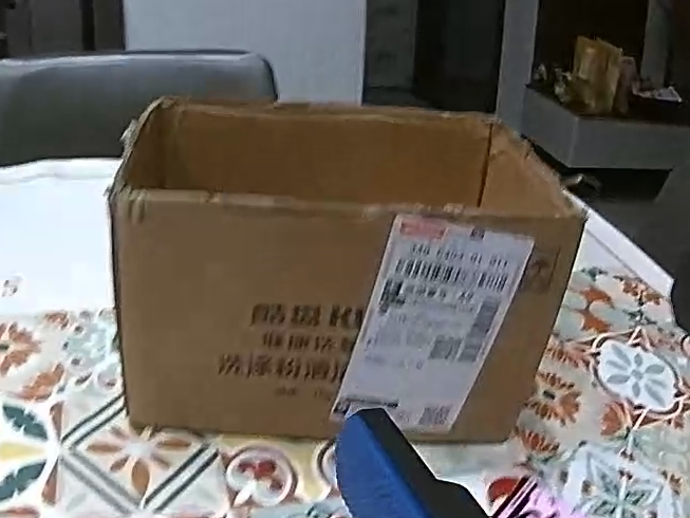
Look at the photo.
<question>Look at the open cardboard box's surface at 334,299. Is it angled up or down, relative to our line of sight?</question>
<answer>down</answer>
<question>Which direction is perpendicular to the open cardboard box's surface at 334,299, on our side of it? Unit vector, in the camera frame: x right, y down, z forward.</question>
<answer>[0.10, 0.52, -0.85]</answer>
